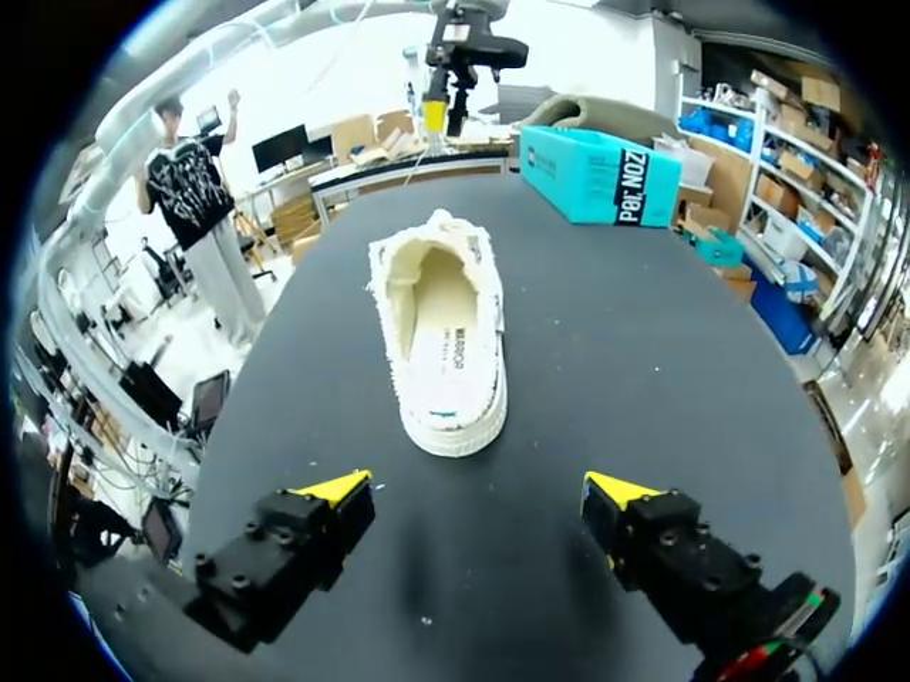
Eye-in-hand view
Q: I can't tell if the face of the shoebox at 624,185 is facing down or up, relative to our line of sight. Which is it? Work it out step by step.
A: Normal (right, down, forward): x=0.08, y=0.70, z=-0.71
Result: Down.
